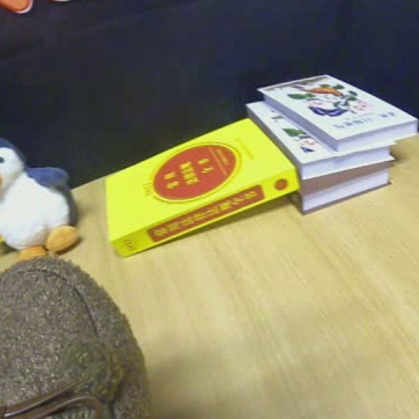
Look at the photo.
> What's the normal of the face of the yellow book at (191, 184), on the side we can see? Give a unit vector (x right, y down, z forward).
[-0.32, -0.69, -0.65]
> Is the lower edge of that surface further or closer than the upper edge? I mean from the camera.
closer
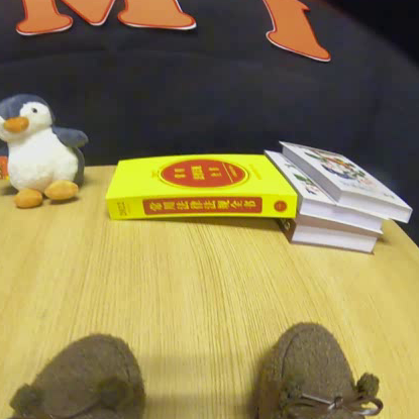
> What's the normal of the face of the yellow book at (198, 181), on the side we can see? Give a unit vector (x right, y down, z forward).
[-0.03, -0.87, -0.50]
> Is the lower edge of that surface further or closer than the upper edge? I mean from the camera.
closer
